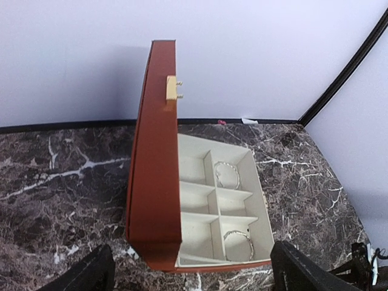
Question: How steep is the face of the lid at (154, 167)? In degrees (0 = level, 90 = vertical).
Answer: 16 degrees

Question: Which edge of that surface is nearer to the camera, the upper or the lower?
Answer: lower

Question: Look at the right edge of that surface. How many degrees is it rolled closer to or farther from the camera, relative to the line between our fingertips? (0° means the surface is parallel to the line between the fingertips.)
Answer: 6 degrees farther

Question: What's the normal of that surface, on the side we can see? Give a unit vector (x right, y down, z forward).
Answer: [0.11, -0.63, -0.77]

